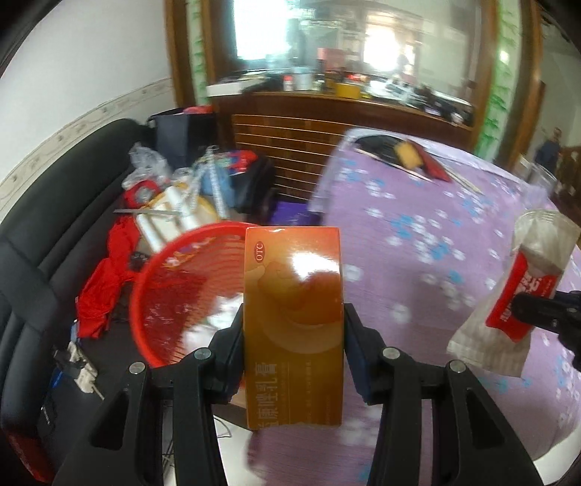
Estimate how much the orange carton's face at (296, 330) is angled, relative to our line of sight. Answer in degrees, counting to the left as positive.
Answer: -3
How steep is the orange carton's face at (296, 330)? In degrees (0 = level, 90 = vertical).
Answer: 23 degrees.
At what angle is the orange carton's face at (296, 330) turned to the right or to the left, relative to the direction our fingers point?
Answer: Right by 2 degrees.
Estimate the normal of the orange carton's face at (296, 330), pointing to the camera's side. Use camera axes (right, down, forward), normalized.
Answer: x=0.02, y=-0.33, z=-0.94
